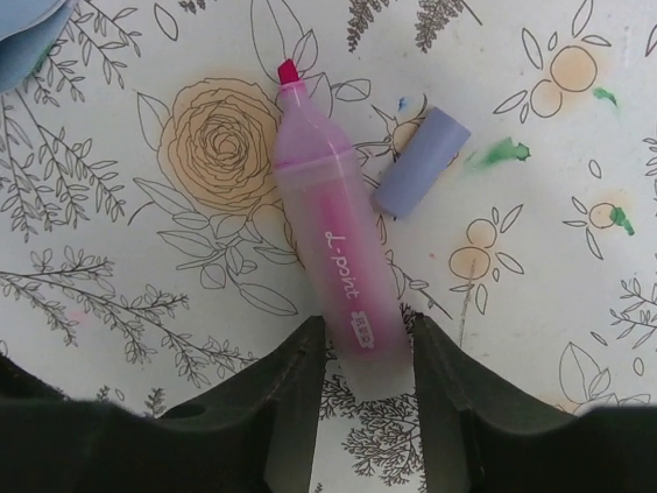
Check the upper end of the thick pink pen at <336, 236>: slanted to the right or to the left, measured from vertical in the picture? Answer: to the left
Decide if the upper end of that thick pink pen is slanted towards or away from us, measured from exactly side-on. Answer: towards us
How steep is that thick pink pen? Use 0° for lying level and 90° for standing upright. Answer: 1°
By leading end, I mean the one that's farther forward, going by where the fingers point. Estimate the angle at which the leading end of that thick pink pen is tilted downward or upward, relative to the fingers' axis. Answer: 62° upward
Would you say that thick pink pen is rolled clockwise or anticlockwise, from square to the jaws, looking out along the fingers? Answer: anticlockwise
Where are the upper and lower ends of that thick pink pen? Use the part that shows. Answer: <282, 62> and <387, 398>
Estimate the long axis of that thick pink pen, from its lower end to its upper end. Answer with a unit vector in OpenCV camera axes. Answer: x=-0.29, y=-0.91, z=-0.29
